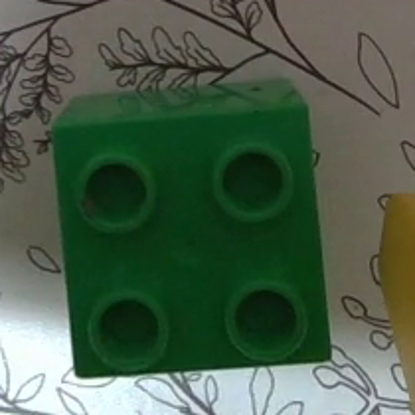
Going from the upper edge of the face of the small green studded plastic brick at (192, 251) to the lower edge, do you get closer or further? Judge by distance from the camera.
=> further
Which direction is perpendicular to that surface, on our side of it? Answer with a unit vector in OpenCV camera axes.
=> (0.03, 0.31, -0.95)
